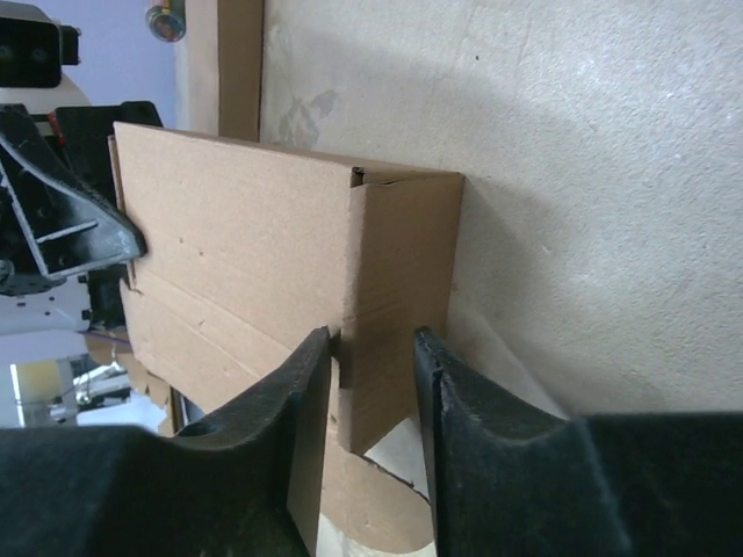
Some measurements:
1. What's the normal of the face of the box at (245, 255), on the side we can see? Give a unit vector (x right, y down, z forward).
x=-0.69, y=0.21, z=-0.70
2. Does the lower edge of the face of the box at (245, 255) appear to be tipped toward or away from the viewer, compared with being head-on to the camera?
away
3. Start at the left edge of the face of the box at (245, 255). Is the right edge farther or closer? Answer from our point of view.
closer
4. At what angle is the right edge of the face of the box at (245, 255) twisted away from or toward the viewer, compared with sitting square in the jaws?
toward by 42°
